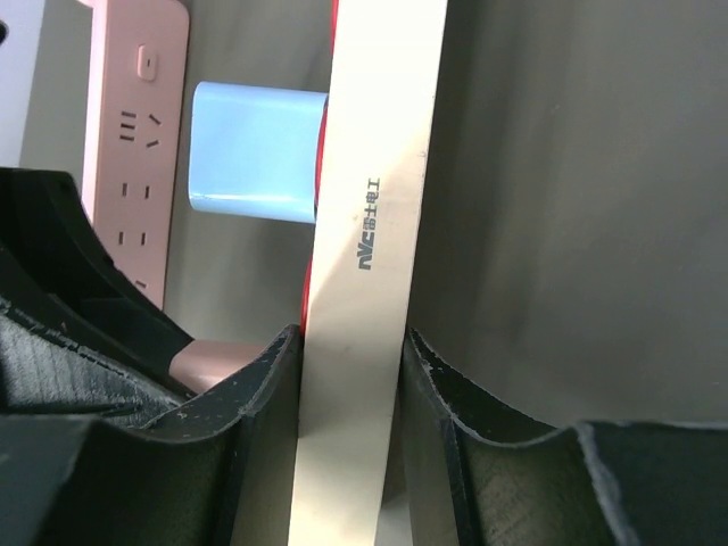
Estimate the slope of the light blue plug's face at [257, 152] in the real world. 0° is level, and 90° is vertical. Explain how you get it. Normal (right, down, forward): x=-0.12, y=0.22, z=-0.97
Up: x=-0.62, y=0.02, z=-0.78
Result: 33°
